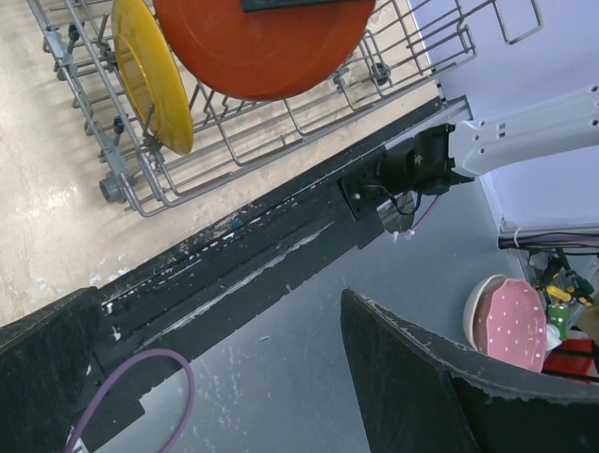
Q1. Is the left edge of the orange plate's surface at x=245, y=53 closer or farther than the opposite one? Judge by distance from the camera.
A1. farther

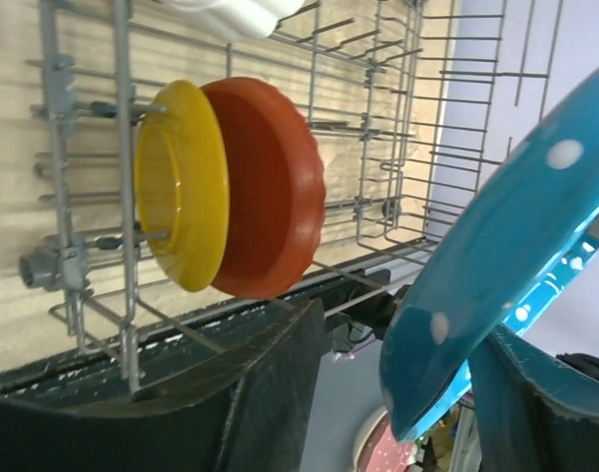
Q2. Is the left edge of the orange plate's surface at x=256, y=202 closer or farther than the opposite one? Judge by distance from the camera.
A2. farther

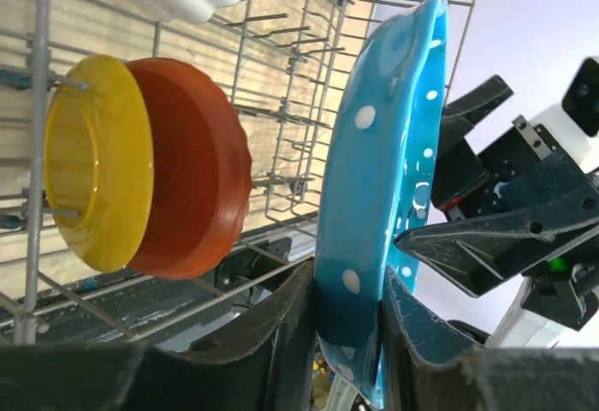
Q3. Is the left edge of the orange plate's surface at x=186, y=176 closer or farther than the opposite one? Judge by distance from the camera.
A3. farther

